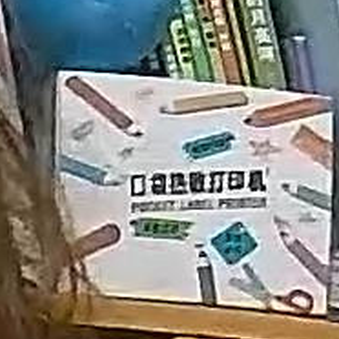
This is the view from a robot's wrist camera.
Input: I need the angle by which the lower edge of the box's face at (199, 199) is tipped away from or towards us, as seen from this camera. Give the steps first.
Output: Normal (right, down, forward): (0.21, -0.06, -0.98)
Result: 2 degrees towards us
